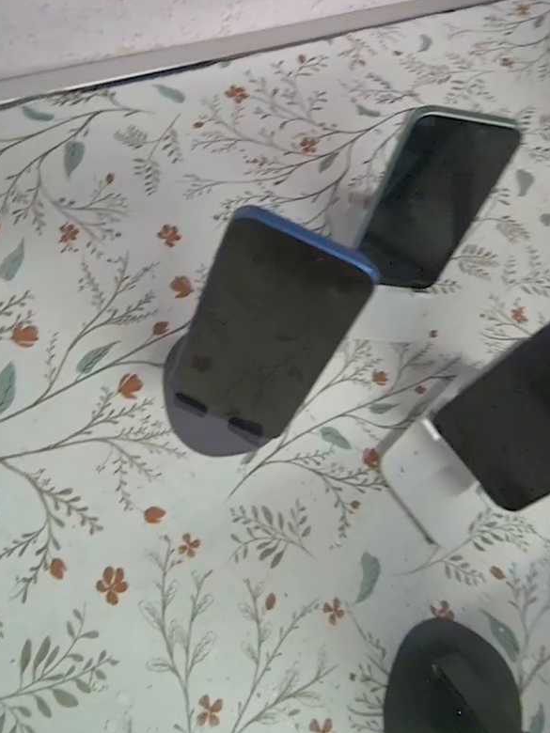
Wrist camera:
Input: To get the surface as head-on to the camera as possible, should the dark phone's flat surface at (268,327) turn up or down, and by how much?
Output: turn it 50 degrees up
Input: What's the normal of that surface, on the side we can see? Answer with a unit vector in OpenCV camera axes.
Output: x=-0.22, y=0.77, z=-0.59
